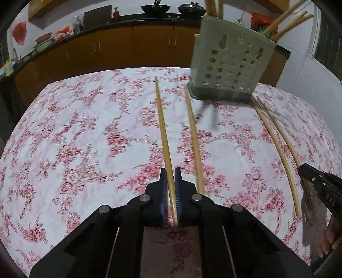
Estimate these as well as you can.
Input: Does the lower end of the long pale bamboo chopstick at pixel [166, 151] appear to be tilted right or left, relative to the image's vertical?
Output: Right
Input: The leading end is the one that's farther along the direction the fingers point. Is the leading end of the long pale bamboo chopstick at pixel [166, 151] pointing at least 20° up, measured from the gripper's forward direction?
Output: Yes
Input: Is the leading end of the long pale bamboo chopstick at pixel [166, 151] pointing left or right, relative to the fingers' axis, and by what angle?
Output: Left by 10°
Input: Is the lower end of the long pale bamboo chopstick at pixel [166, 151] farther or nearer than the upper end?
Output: Nearer
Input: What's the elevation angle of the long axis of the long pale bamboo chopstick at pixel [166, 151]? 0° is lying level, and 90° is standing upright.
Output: 1°
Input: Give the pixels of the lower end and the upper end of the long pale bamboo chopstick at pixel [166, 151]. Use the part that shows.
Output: [177, 226] and [155, 76]
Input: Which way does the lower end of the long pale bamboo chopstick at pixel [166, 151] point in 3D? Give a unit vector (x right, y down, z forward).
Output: [0.14, 0.77, -0.62]
